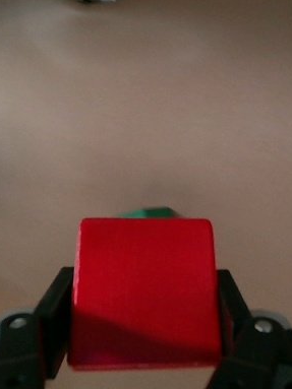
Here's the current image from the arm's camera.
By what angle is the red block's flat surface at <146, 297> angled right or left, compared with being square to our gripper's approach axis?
4 degrees right
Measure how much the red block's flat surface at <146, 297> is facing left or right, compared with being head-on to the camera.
1 degree left
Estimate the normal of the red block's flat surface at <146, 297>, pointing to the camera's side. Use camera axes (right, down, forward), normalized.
(-0.01, -0.34, -0.94)
